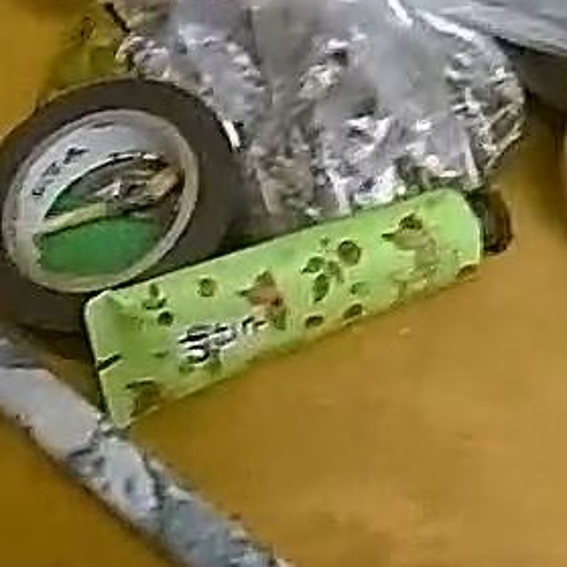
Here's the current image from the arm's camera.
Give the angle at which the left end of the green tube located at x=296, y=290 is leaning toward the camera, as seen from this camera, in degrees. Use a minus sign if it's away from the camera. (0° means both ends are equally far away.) 16
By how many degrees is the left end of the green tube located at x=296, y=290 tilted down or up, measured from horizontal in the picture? 21 degrees down
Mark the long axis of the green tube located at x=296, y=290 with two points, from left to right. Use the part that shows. x=90, y=370 and x=505, y=215
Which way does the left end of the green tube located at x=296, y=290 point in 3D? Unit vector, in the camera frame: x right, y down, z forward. [-0.91, 0.33, -0.27]
